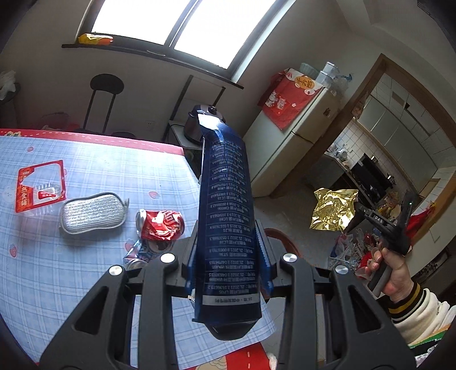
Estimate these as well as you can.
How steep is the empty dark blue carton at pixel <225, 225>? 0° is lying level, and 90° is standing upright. 16 deg
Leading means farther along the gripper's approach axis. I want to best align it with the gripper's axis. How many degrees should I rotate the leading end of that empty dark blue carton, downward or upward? Turn it 44 deg down
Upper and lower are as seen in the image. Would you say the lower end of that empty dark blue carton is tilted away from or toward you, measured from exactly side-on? Toward
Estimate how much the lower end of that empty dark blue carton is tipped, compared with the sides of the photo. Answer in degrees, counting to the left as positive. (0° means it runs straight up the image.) -1
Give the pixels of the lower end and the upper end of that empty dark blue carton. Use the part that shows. <228, 337> and <223, 111>
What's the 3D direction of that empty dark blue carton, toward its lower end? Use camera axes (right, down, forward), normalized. [0.03, 0.87, -0.50]
